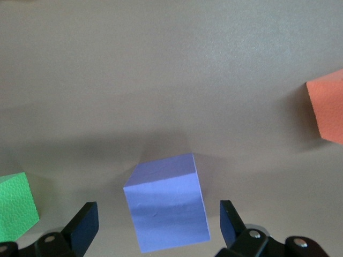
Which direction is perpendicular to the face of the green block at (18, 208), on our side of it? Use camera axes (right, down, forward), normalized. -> (0.98, -0.16, -0.08)
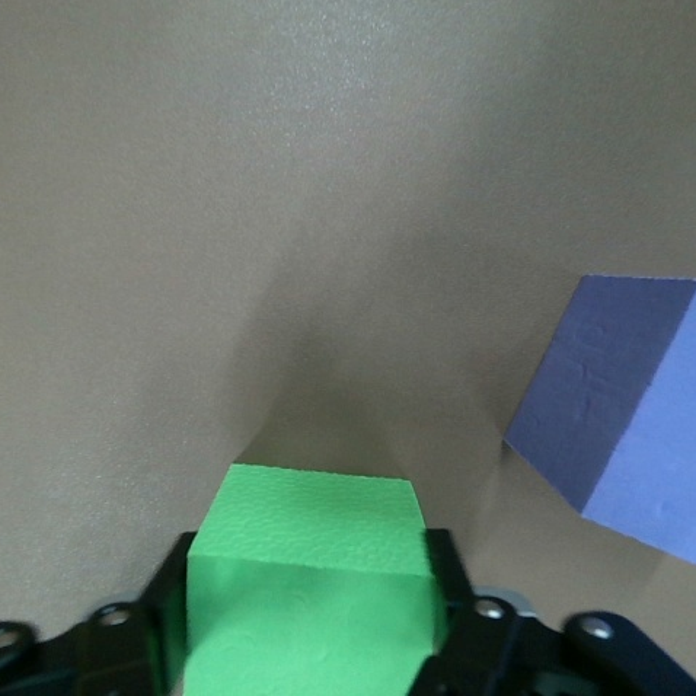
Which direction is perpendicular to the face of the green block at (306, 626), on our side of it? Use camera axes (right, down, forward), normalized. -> (0.03, 0.09, -1.00)
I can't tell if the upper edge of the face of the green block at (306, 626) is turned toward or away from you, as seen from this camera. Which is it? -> Toward.
